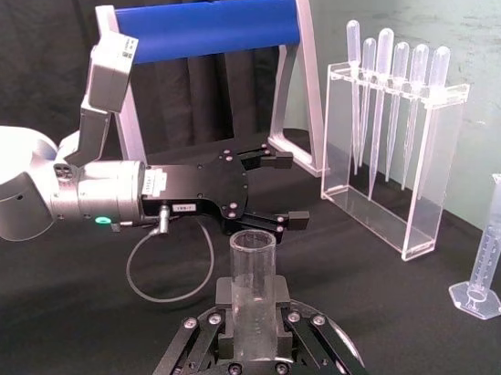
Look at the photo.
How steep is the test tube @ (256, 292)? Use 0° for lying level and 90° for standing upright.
63 degrees
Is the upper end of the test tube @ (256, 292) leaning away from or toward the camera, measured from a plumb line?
Away
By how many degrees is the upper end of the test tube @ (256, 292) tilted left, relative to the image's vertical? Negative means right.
-3
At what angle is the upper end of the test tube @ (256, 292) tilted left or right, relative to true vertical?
6 degrees right
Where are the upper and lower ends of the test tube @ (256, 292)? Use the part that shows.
(259, 230) and (253, 361)
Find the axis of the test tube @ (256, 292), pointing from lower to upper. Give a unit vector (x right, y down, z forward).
[0.05, -1.00, -0.06]
